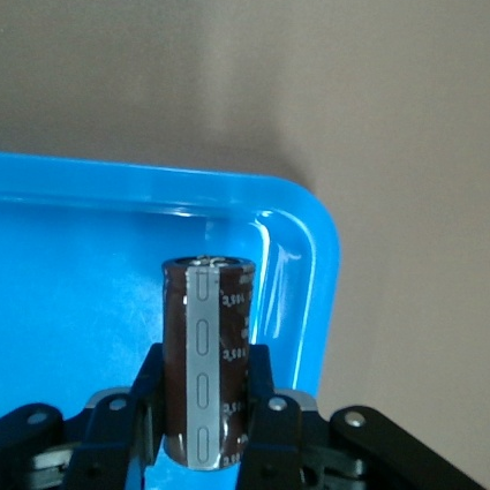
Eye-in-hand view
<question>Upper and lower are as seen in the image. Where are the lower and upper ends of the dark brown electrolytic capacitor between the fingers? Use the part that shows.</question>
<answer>(201,470) and (207,256)</answer>
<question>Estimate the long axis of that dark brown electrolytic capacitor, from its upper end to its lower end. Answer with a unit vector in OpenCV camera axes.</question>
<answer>(-0.03, 0.99, 0.11)</answer>
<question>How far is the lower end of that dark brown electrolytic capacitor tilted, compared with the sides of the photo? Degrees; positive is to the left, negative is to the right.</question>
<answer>1</answer>
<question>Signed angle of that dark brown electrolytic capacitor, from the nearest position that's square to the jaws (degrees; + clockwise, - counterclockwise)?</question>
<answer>3</answer>
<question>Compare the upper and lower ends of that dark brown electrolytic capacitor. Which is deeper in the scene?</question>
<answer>lower</answer>
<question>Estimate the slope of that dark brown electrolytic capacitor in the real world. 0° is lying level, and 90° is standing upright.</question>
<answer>10°</answer>
